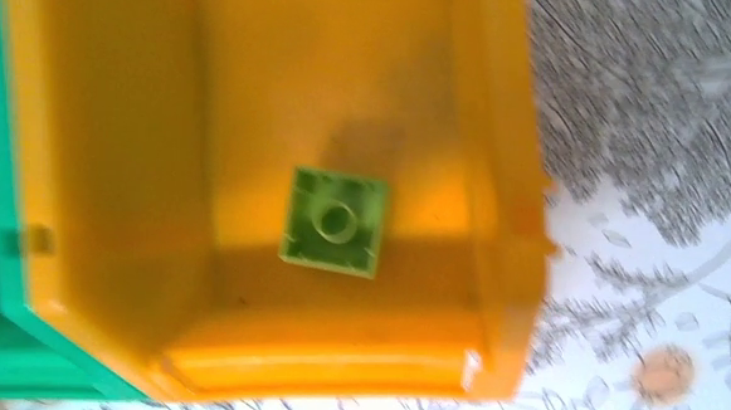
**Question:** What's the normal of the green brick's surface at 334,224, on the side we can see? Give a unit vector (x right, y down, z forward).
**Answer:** (-0.13, -0.09, -0.99)

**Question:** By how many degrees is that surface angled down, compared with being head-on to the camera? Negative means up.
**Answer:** -3

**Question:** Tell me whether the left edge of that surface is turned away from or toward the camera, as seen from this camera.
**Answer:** away from the camera

